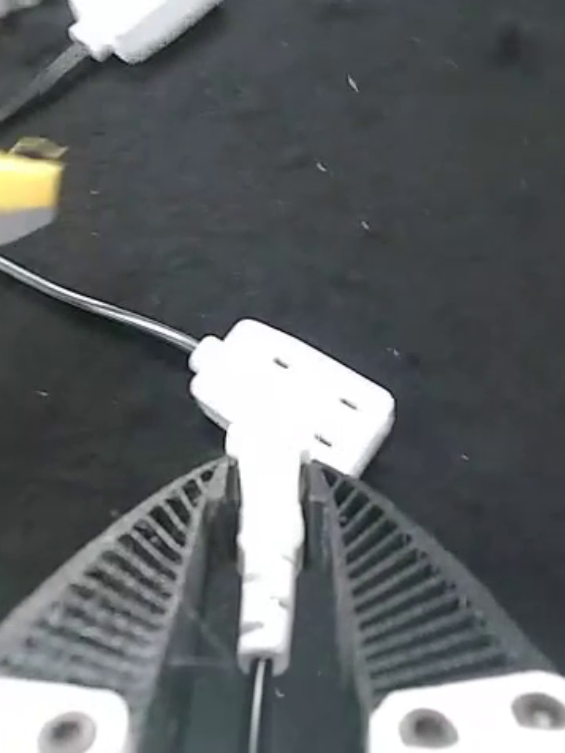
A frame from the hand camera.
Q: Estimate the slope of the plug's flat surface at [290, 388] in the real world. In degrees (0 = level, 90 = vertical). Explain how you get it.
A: Normal (right, down, forward): x=-0.11, y=-0.38, z=-0.92
Up: x=-0.04, y=-0.34, z=-0.94
Result: 5 degrees
